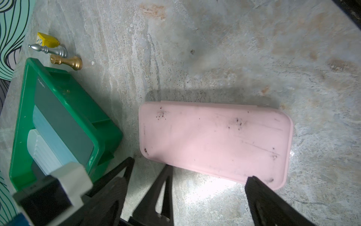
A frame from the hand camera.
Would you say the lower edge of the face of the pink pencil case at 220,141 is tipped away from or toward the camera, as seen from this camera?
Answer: away from the camera
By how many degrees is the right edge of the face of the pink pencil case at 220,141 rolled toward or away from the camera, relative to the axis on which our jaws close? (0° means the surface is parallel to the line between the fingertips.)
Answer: toward the camera by 23 degrees
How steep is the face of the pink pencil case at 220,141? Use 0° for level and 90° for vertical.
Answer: 1 degree
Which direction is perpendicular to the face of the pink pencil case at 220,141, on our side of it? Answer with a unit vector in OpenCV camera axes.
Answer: x=-0.40, y=0.15, z=-0.91
